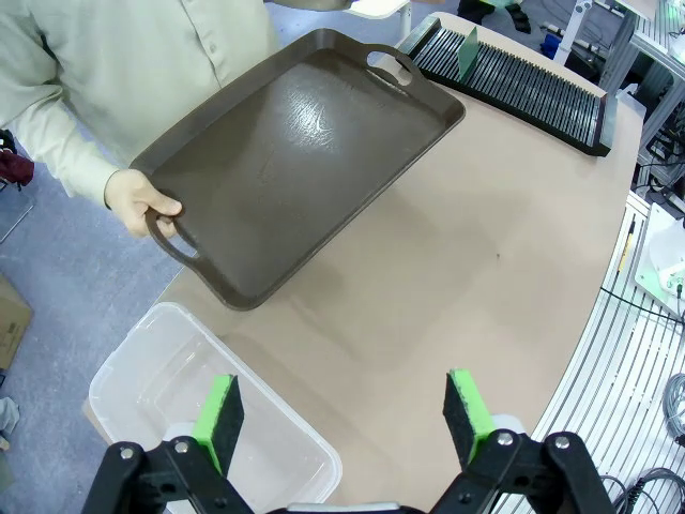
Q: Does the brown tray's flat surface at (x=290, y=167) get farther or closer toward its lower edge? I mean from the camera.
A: Closer.
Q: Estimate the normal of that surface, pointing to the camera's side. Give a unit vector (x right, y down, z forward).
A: x=-0.10, y=-0.36, z=-0.93
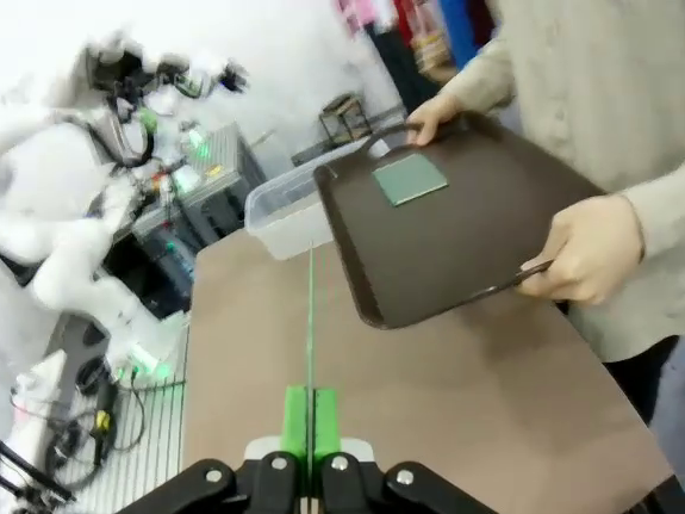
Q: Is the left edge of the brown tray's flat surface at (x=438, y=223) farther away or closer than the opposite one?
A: Farther away.
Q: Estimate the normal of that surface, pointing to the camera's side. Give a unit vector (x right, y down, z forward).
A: x=-0.34, y=-0.74, z=-0.58
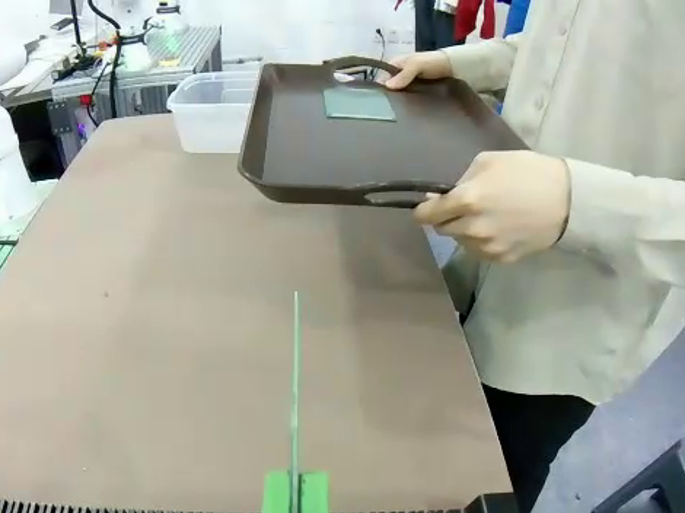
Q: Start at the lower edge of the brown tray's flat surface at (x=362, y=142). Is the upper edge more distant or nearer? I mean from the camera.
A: More distant.
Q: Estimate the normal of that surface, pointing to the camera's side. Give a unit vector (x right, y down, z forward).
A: x=0.06, y=-0.79, z=-0.61
